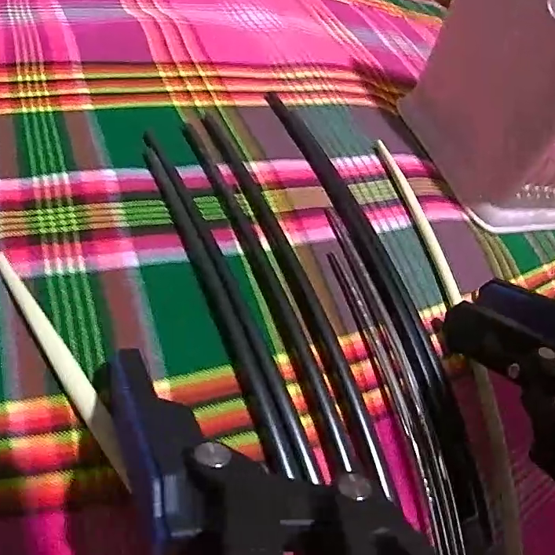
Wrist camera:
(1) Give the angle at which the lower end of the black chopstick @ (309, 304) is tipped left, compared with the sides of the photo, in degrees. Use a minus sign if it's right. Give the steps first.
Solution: Ends: lower (384, 504); upper (206, 113)
Result: -24
